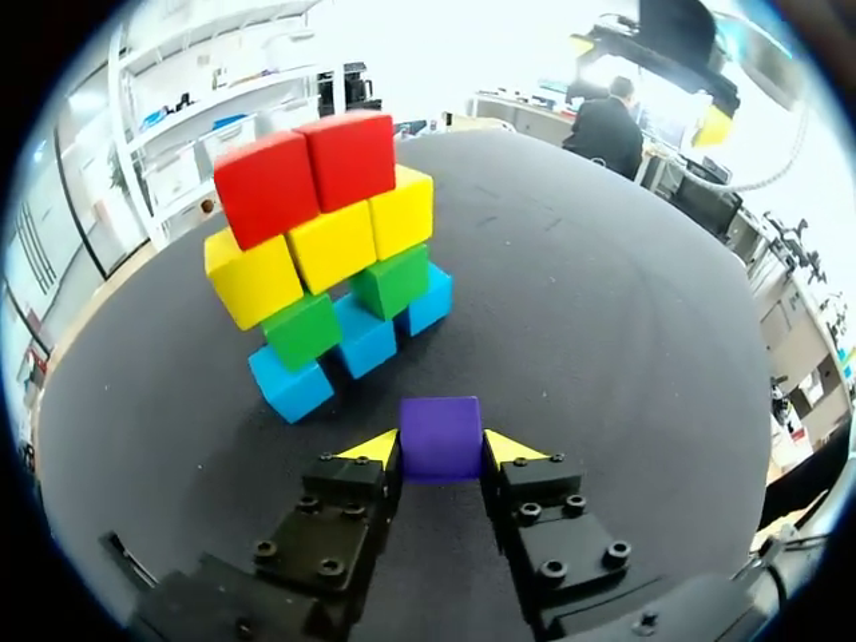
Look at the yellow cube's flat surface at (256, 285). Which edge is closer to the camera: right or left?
left
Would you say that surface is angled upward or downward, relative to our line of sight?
down
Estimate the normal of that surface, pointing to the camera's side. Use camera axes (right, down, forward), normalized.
[0.61, 0.58, -0.54]
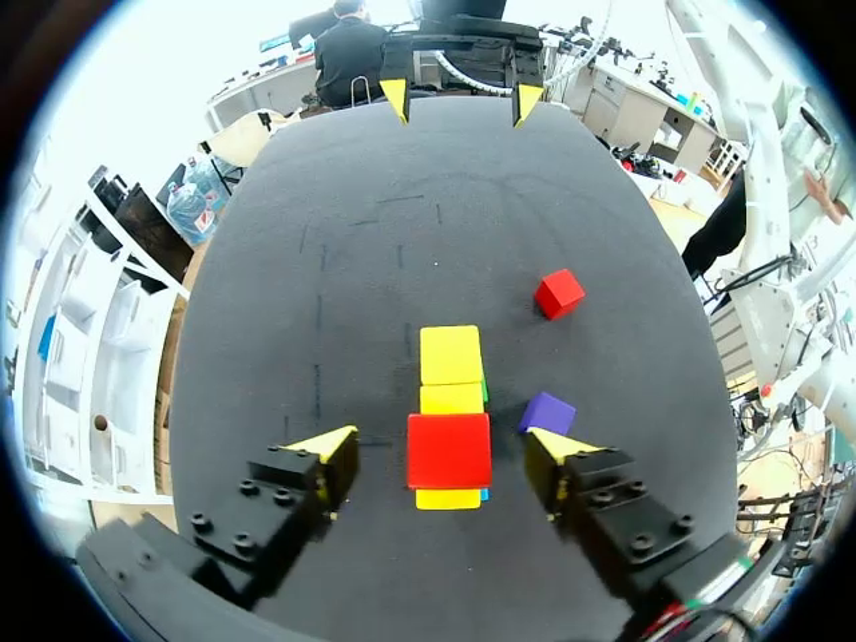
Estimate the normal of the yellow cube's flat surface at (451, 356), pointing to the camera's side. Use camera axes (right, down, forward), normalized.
[-0.06, -0.40, -0.91]
